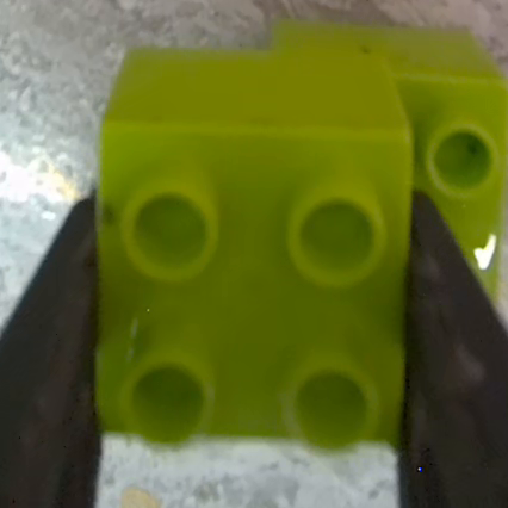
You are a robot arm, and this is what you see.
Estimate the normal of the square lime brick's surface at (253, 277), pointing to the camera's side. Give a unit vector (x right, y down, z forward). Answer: [-0.02, 0.44, -0.90]
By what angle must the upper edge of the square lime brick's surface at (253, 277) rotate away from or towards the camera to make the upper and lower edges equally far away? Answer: Turn it 27° away from the camera.
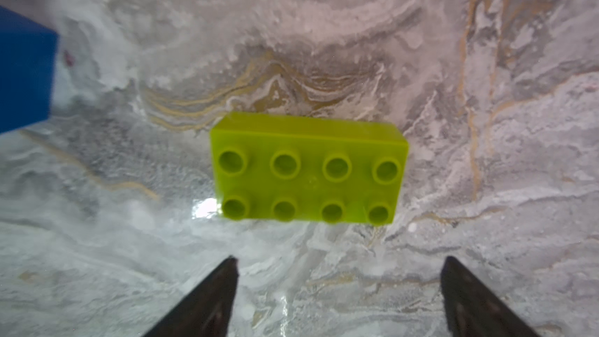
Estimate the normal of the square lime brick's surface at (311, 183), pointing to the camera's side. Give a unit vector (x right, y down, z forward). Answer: [-0.07, 0.47, -0.88]
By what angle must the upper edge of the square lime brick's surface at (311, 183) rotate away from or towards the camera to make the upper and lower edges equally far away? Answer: Turn it 31° away from the camera.
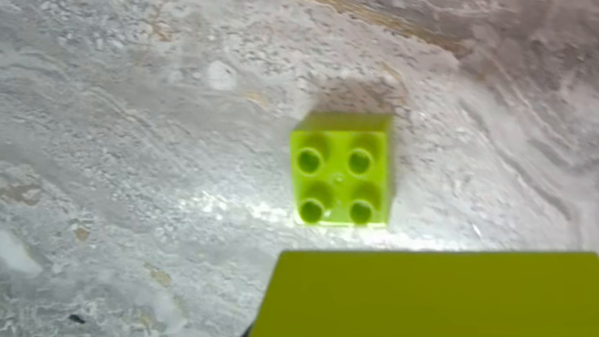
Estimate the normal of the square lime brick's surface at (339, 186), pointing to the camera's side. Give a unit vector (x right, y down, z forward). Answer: [-0.31, 0.33, -0.89]
